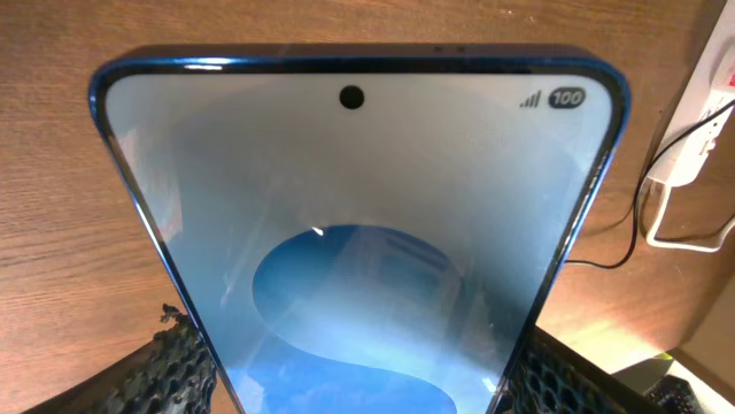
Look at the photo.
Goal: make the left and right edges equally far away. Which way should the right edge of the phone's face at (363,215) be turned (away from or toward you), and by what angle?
turn it 4° away from me

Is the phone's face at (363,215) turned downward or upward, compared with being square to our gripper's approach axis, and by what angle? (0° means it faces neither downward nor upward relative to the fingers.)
8° down

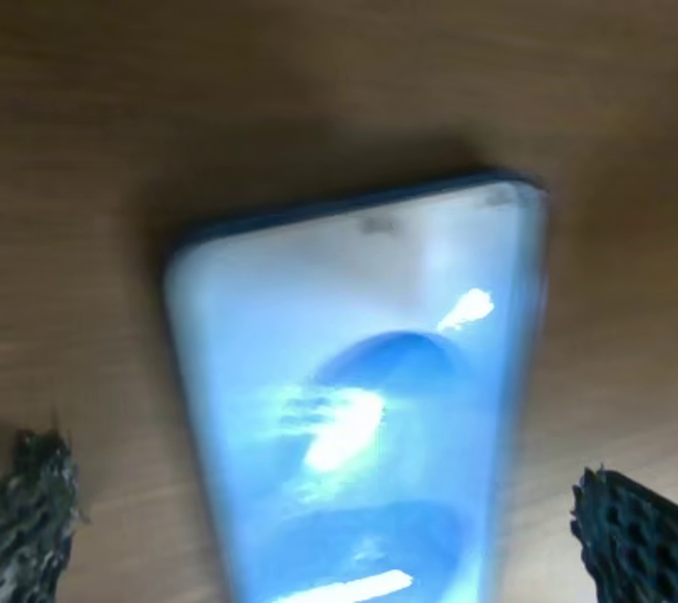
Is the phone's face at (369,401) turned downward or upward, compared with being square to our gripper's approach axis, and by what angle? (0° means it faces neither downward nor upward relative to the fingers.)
1° up

